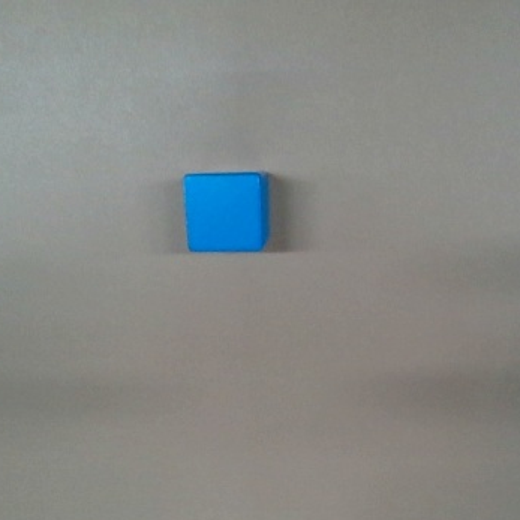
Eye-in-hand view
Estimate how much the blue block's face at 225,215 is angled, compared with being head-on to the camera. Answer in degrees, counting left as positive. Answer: 8
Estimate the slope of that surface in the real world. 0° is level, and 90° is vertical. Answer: 2 deg
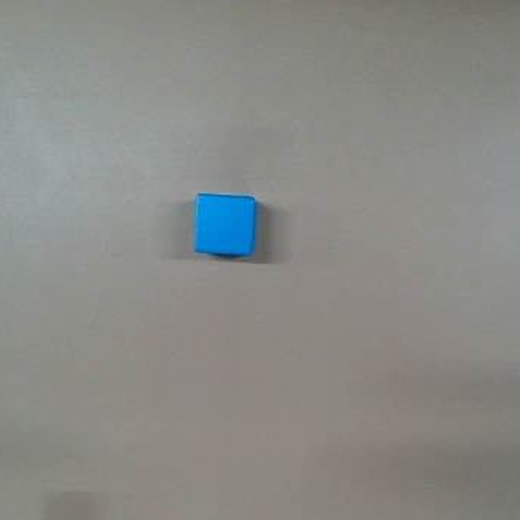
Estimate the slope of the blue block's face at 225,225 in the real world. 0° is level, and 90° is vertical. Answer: 1 deg
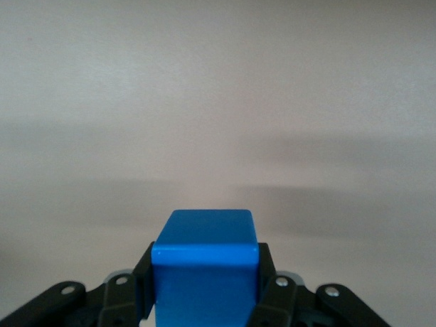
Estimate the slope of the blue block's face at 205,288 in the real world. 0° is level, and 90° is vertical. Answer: 5 deg
